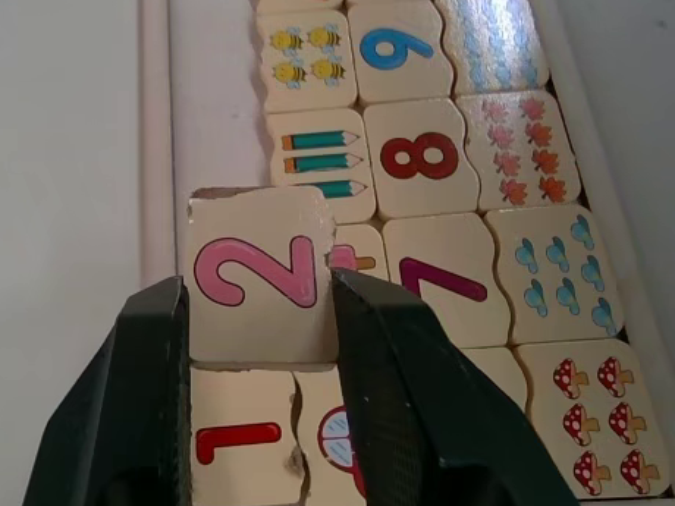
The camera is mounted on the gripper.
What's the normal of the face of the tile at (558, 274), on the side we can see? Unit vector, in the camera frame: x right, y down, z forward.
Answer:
[0.17, -0.29, -0.94]
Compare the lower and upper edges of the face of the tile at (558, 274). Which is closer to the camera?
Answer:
Lower.
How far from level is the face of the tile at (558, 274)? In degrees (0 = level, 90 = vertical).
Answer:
4 degrees.
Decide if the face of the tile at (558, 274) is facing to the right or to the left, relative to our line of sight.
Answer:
Right.
